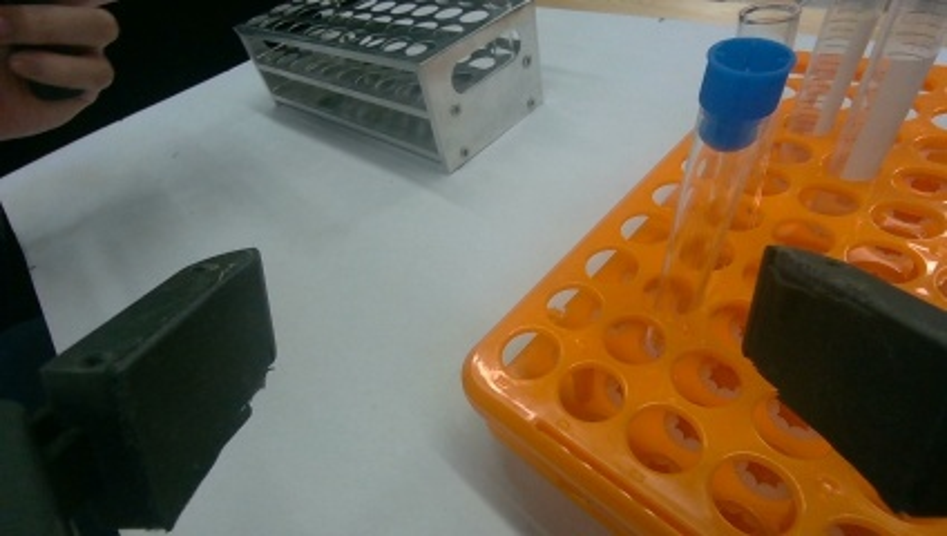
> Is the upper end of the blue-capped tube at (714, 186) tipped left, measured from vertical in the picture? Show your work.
Ends: upper (752, 38); lower (679, 315)
Result: no
